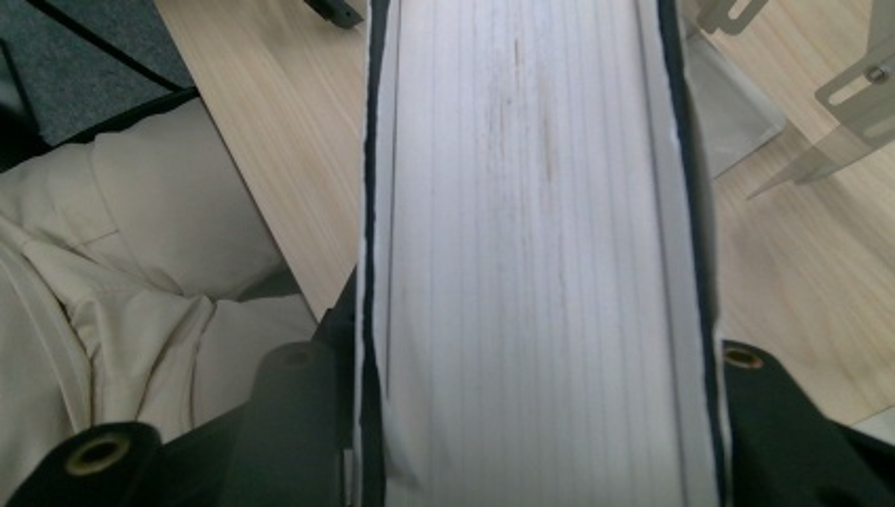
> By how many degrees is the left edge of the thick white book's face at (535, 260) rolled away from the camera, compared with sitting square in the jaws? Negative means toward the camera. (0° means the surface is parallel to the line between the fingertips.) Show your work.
Normal (right, down, forward): x=-0.10, y=-0.14, z=-0.99
Line between the fingertips: x=1.00, y=0.01, z=0.01
Result: 6
